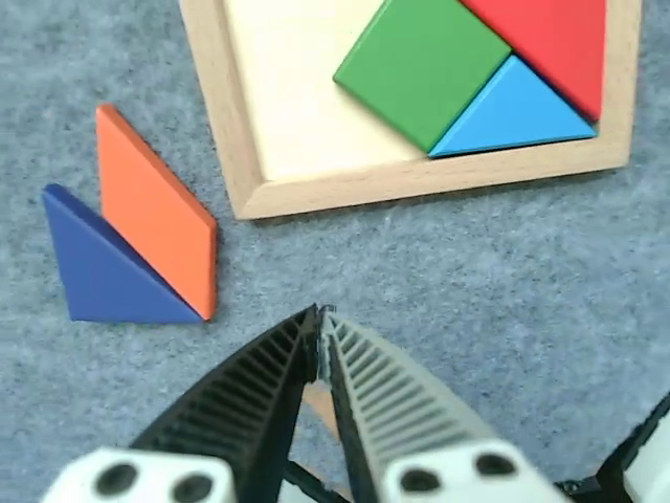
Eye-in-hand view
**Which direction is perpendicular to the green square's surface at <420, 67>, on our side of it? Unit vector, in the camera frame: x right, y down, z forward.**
(-0.03, 0.37, -0.93)

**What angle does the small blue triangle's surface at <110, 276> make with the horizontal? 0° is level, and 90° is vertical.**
2 degrees.

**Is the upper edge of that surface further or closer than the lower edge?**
Closer.

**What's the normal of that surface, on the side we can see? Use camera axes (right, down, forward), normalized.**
(0.00, 0.35, -0.94)

